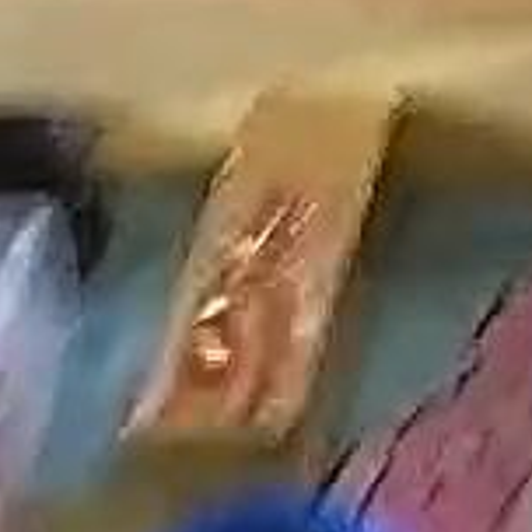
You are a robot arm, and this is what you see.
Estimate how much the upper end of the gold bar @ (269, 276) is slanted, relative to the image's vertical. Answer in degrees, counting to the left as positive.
-21
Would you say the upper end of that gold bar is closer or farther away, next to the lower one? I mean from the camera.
farther away
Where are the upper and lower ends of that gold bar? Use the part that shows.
(343, 79) and (195, 474)
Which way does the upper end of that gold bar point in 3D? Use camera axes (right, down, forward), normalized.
[0.25, -0.66, 0.71]
